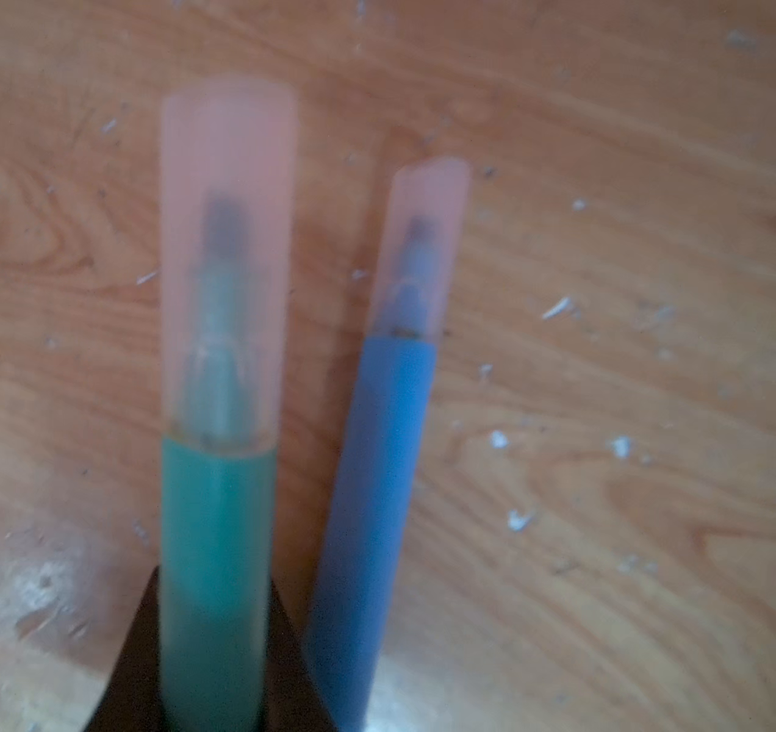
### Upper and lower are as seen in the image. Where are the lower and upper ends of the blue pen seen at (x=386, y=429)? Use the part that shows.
(x=328, y=724) and (x=438, y=157)

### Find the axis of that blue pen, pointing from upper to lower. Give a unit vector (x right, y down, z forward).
[-0.19, 0.97, -0.14]

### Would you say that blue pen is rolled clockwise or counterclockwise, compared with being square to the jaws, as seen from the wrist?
CW

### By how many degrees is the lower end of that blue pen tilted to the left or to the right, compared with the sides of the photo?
Left by 11°

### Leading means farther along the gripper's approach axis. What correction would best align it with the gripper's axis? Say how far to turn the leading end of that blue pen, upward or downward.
Turn it down by 59°

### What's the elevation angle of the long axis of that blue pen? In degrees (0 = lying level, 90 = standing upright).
4°

